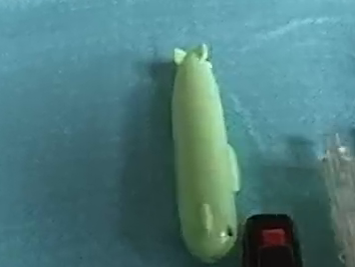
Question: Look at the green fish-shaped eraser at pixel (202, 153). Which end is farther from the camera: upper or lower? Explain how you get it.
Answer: Ends: upper (189, 45); lower (215, 262)
Axis, lower to upper (right, down, forward): [-0.08, -0.75, 0.65]
Result: The upper end

